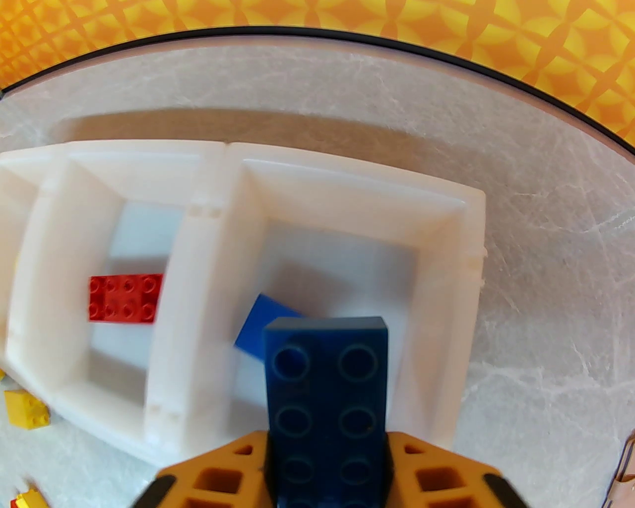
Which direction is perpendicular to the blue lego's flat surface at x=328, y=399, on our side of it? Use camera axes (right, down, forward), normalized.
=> (-0.04, -0.13, -0.99)
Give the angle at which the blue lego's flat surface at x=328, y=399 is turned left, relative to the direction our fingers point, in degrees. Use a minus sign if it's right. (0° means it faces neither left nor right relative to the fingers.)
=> 2
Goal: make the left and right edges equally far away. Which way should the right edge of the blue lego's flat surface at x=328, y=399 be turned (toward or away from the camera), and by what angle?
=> 0°
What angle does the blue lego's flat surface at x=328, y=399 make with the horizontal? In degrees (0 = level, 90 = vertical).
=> 6°
